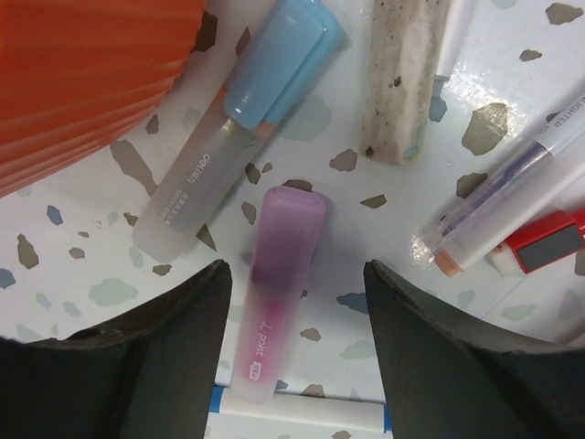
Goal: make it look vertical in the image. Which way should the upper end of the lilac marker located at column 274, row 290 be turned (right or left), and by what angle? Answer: Turn it left by 13°.
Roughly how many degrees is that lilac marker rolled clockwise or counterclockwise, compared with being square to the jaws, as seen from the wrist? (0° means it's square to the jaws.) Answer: Clockwise by 14°.
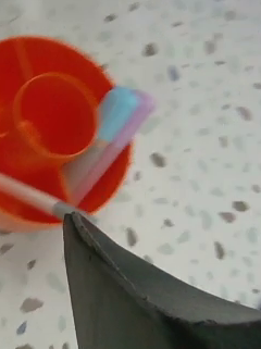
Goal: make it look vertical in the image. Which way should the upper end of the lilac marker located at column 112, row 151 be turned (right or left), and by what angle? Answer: Turn it left by 38°.
